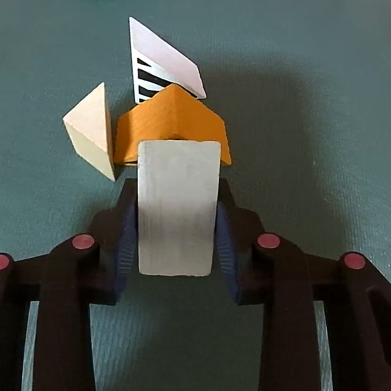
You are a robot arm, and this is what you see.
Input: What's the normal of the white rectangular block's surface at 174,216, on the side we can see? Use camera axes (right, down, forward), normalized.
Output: (0.04, 0.35, -0.94)
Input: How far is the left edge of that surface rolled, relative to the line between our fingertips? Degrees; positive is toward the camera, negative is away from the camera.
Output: -2
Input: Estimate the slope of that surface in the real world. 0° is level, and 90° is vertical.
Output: 44°
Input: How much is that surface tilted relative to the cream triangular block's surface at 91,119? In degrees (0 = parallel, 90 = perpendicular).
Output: 40°
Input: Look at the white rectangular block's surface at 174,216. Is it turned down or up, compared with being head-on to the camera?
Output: down
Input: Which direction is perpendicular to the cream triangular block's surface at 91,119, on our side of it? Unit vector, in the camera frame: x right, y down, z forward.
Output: (0.09, -0.34, -0.94)
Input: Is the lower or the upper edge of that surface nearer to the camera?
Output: lower
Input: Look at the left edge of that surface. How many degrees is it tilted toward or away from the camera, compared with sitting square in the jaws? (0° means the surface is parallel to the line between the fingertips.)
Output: toward by 2°
